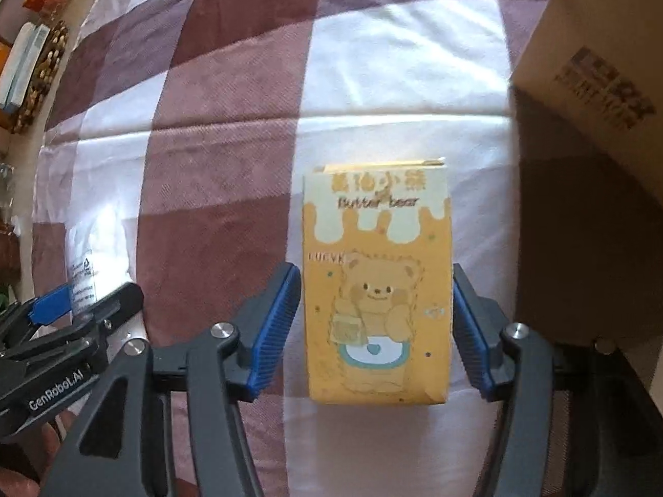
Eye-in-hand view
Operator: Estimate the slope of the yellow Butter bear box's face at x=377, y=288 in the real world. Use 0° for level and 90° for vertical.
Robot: 2°
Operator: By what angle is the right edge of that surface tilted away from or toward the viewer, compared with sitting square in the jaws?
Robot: 7° toward
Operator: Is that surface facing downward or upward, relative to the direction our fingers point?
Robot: up
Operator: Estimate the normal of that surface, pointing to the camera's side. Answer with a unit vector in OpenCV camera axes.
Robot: [-0.23, 0.01, -0.97]
